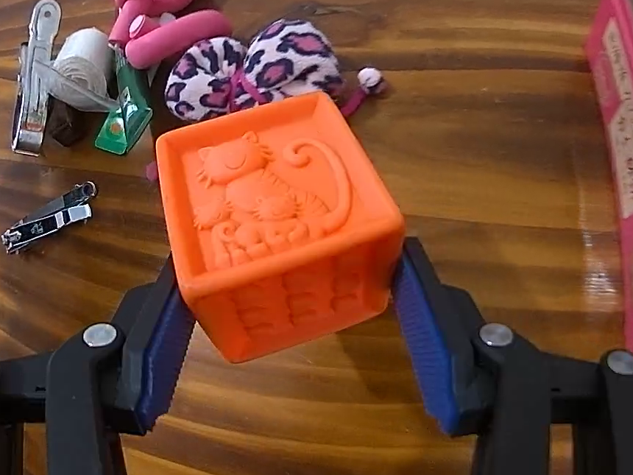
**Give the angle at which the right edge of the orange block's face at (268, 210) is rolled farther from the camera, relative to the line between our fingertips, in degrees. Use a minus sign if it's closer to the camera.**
-7

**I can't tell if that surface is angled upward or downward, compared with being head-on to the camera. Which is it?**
upward

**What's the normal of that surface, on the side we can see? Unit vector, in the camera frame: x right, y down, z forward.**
(-0.08, -0.53, -0.84)

